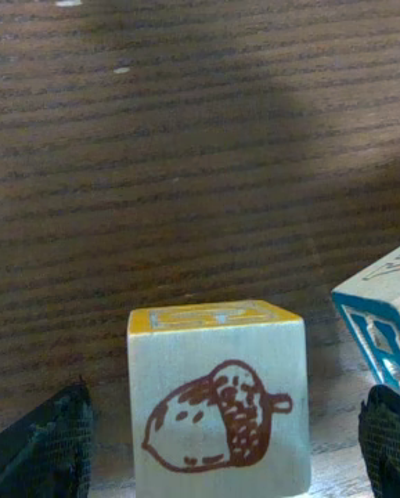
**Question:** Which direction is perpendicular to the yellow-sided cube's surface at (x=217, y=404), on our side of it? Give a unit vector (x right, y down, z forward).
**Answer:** [0.11, -0.03, -0.99]

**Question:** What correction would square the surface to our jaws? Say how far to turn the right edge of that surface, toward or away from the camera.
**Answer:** turn it toward the camera by 10 deg

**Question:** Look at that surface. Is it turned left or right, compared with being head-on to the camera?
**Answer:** right

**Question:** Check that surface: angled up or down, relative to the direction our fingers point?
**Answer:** up

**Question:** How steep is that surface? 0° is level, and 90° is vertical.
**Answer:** 3 deg

